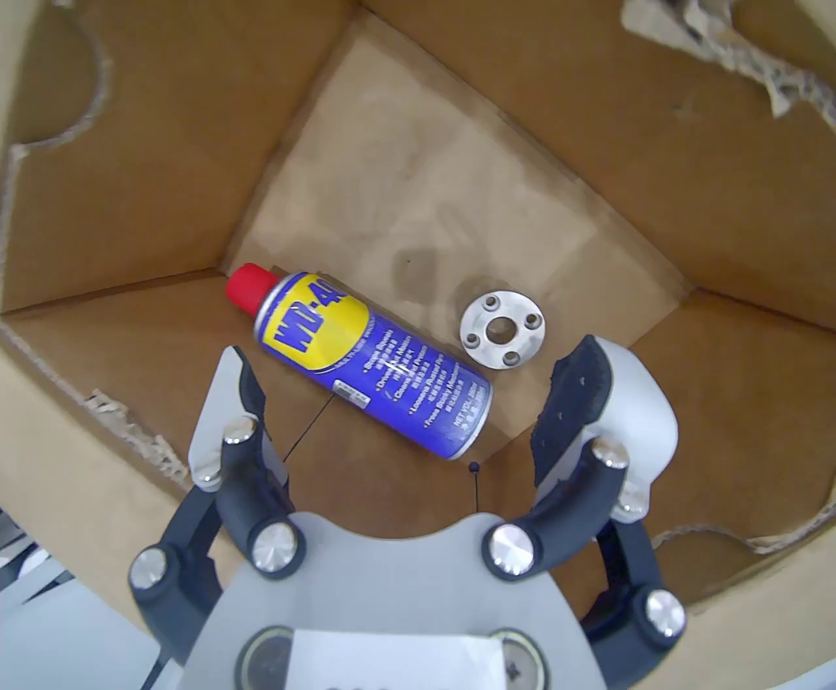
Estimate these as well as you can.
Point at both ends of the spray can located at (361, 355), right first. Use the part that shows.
(481, 429) and (232, 275)

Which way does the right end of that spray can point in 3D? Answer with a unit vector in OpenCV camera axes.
(0.85, 0.52, 0.04)

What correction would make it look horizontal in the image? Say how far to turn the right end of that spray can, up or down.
Turn it 32° up.

